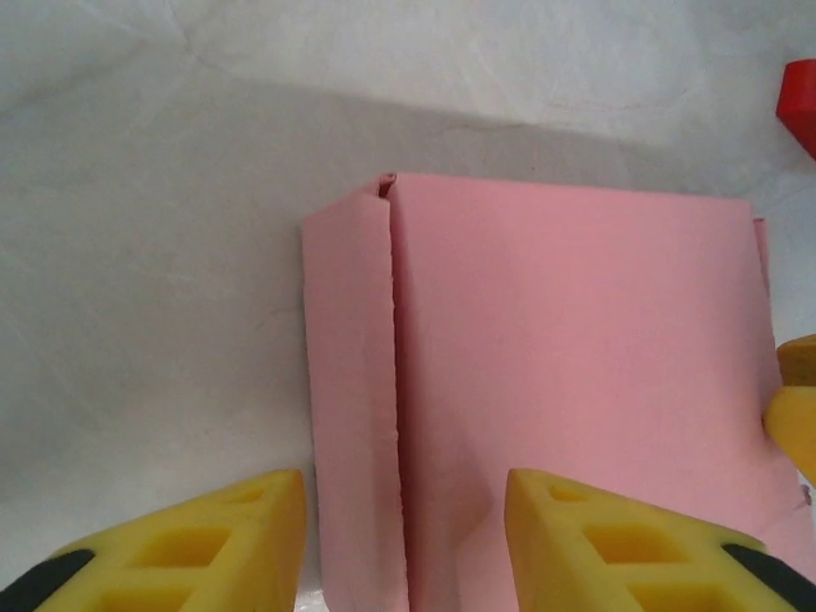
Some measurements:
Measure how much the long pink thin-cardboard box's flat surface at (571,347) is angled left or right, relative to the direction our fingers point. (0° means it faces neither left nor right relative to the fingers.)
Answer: right by 34°
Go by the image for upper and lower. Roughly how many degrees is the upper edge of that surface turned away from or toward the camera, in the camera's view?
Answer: away by 2°
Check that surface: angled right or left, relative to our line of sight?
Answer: right
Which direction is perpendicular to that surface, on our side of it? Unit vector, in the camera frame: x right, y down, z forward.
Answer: [0.52, -0.08, -0.85]
